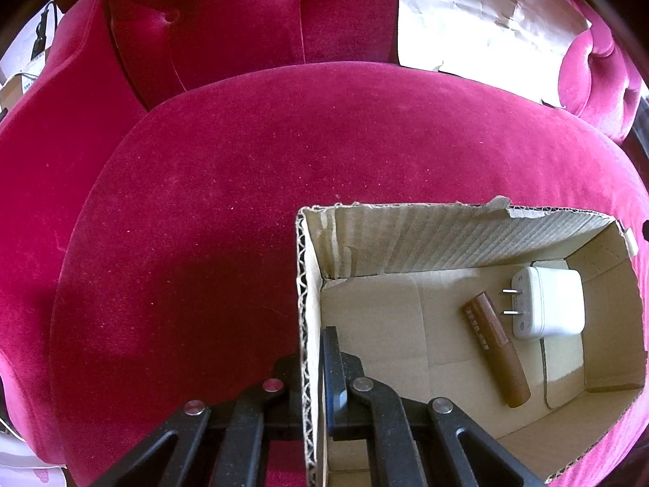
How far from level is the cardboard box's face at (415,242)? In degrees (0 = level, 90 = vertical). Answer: 88 degrees.
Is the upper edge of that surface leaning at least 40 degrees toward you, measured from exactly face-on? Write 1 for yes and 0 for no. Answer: 1
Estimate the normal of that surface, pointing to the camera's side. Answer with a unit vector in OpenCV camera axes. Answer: x=0.04, y=0.87, z=-0.49
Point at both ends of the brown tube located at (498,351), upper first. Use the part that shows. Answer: (474,296) and (517,407)
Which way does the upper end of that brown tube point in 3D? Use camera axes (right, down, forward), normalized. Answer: x=-0.40, y=-0.82, z=0.41
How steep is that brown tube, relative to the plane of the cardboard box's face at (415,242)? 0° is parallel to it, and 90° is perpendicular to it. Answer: 69 degrees.
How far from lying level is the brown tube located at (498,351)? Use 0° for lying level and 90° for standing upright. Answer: 2 degrees.
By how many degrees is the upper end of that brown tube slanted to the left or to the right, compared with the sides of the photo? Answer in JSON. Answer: {"direction": "left", "degrees": 21}
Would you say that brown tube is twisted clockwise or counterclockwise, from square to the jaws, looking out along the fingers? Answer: CCW.
